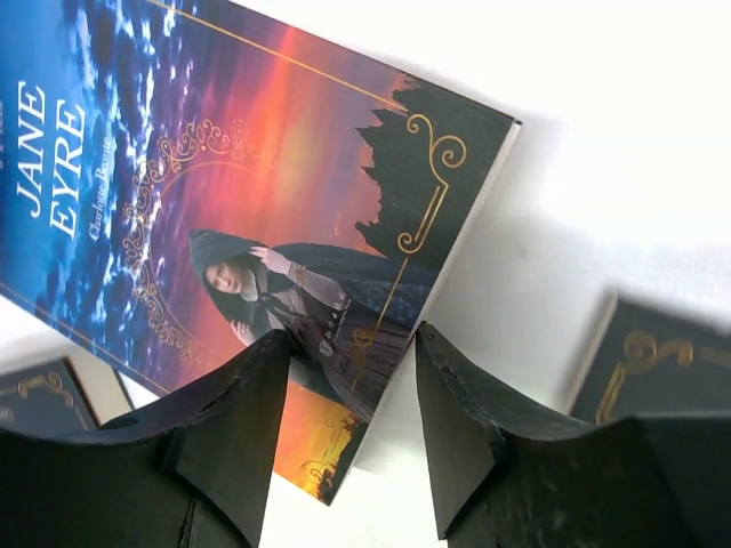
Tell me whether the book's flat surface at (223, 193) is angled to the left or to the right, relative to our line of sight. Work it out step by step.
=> Normal (right, down, forward): (-0.33, 0.23, -0.91)
Result: To the left.
